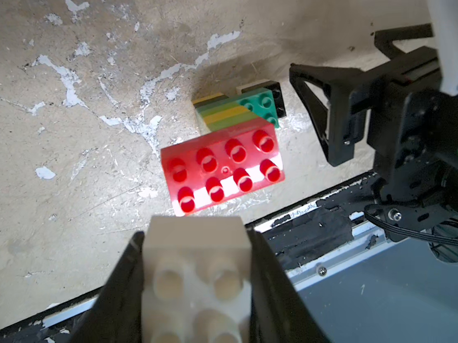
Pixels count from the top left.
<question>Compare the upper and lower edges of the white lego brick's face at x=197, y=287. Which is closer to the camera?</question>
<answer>the upper edge</answer>
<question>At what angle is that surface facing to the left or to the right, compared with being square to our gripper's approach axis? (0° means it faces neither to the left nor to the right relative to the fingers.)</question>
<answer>4 deg to the right</answer>
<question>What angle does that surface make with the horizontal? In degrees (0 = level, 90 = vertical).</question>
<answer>15 deg</answer>
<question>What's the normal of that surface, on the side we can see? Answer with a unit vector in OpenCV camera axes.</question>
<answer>x=0.15, y=0.12, z=-0.98</answer>
